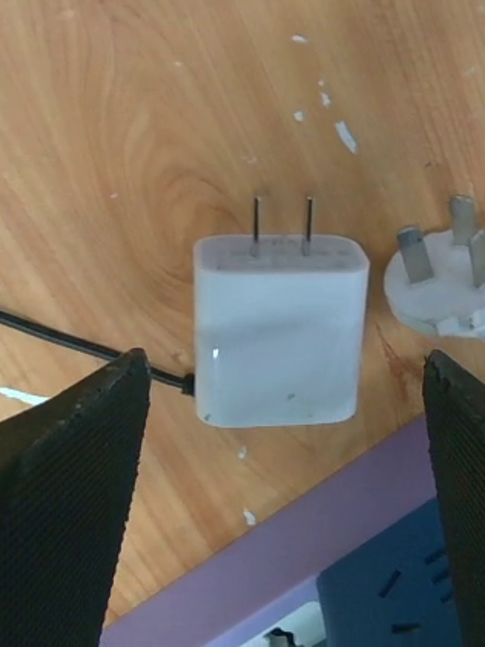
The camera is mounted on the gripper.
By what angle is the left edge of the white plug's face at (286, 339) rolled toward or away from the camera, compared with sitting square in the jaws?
2° away from the camera
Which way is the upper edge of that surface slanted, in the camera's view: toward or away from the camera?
toward the camera
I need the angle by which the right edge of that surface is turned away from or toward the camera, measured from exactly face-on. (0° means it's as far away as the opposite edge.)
5° toward the camera
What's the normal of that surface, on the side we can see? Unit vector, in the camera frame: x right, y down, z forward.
[-0.12, 0.59, -0.80]
